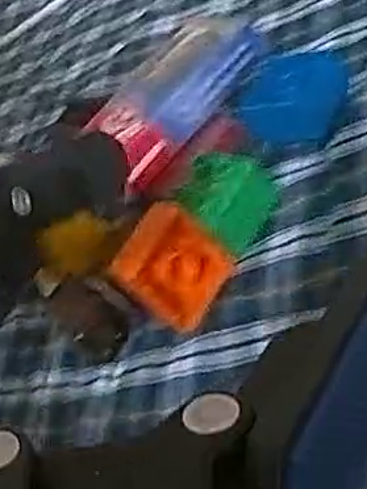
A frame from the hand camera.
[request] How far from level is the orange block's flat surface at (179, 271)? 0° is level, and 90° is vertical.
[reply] 81 deg
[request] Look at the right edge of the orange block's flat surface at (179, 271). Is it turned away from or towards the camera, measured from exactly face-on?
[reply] Away
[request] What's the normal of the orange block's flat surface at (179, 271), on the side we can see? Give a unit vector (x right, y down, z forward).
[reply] x=0.43, y=0.14, z=-0.89
